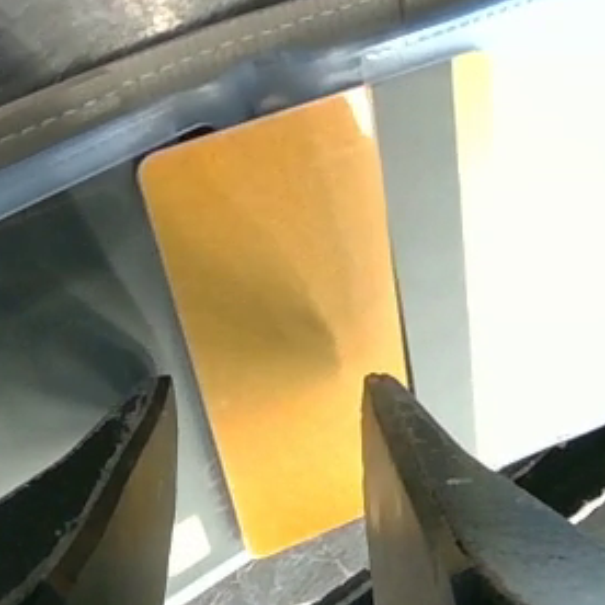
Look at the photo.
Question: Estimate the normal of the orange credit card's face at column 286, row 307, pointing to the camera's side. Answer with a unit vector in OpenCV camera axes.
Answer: x=0.33, y=0.49, z=-0.81

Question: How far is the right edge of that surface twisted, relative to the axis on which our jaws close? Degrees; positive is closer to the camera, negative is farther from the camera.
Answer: -18

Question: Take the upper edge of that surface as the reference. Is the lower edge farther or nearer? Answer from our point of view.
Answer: farther

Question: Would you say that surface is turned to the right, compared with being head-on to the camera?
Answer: yes

